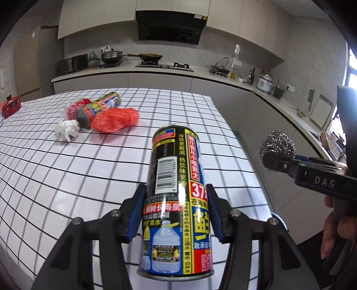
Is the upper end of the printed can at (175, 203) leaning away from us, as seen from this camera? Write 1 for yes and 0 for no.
1
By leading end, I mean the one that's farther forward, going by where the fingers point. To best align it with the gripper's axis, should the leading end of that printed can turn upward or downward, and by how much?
Turn it down by 35°
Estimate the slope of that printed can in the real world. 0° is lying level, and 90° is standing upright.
8°
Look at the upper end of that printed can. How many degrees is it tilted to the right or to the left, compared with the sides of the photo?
0°
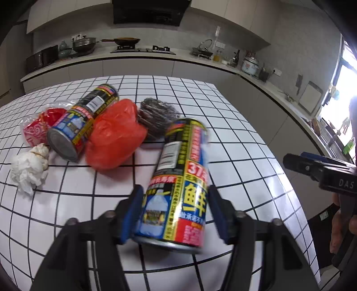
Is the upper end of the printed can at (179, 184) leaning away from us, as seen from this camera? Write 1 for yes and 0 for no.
1
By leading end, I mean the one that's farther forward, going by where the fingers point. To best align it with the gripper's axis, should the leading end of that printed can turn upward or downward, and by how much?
Turn it down by 32°
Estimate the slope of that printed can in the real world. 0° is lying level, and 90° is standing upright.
2°
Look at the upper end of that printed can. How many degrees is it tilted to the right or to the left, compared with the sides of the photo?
Right by 11°
